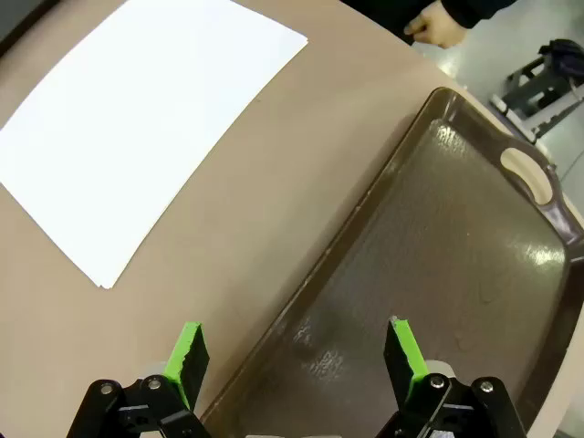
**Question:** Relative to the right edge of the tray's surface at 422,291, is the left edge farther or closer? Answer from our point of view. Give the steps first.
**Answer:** Normal (right, down, forward): (0.13, -0.21, -0.97)
Result: Closer.

